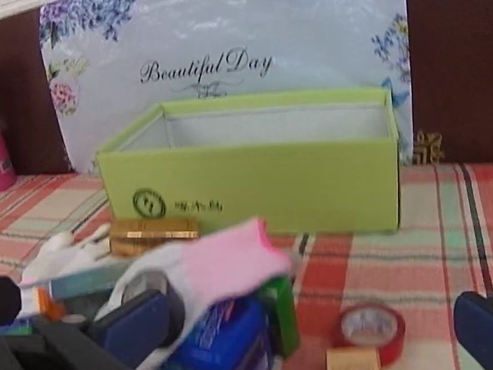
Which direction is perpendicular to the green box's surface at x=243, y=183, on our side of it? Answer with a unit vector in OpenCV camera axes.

x=-0.24, y=0.48, z=-0.84

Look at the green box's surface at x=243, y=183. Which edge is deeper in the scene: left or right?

left

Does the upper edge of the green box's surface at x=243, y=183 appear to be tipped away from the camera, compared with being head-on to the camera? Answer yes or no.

no

